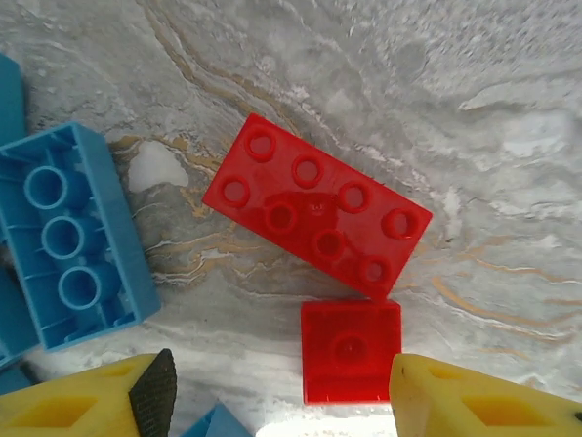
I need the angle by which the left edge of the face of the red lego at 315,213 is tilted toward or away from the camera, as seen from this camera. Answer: toward the camera by 4°
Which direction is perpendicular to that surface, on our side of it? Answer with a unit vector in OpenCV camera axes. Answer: x=0.01, y=0.01, z=-1.00
